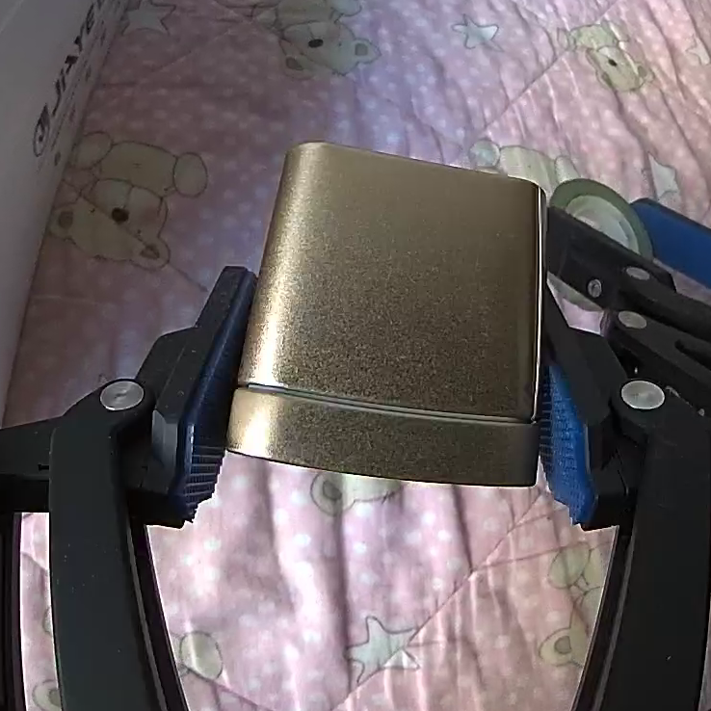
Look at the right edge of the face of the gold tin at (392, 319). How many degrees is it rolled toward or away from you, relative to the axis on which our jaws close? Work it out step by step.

Normal (right, down, forward): (0.02, -0.10, -0.99)
Line between the fingertips: (1.00, 0.01, -0.02)
Result: 2° away from me

